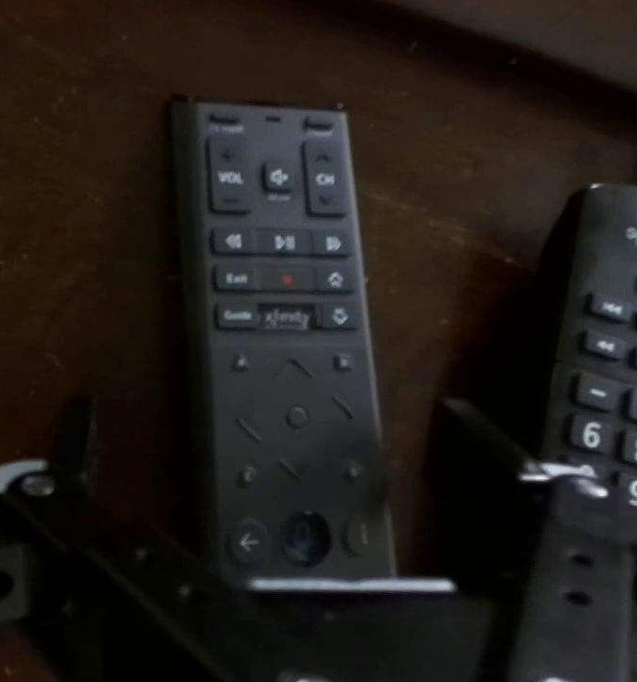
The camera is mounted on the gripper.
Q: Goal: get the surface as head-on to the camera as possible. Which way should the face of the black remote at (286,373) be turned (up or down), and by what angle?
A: turn it 9 degrees down
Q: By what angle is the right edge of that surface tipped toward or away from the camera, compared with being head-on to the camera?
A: 21 degrees away
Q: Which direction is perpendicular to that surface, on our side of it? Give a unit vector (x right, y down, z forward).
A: x=0.40, y=-0.19, z=-0.90
